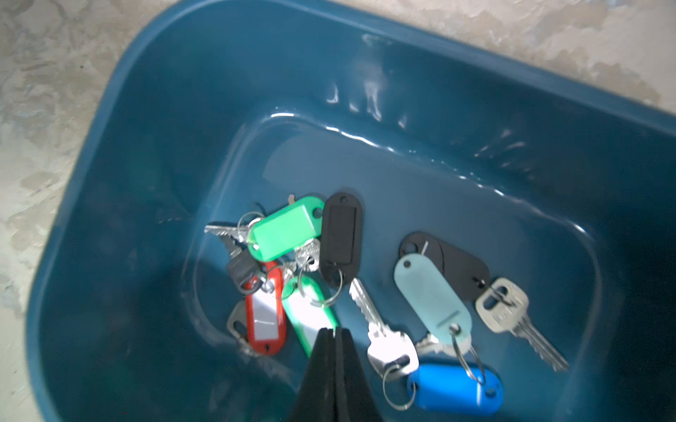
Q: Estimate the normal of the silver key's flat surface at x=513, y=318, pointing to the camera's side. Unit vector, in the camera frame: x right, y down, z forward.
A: x=-0.05, y=0.00, z=-1.00
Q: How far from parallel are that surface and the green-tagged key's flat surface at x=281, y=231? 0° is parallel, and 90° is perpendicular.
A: 5 degrees
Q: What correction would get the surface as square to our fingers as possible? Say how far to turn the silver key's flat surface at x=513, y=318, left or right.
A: Turn it 4 degrees right
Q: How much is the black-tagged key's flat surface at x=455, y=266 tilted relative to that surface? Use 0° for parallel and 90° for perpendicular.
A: 4 degrees
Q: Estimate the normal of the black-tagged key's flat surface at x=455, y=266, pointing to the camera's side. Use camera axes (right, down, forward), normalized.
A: x=-0.06, y=-0.06, z=-1.00
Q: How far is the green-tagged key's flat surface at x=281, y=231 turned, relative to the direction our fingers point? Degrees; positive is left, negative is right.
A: -1
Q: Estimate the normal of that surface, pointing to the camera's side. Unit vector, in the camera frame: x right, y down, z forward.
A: x=0.03, y=0.01, z=-1.00
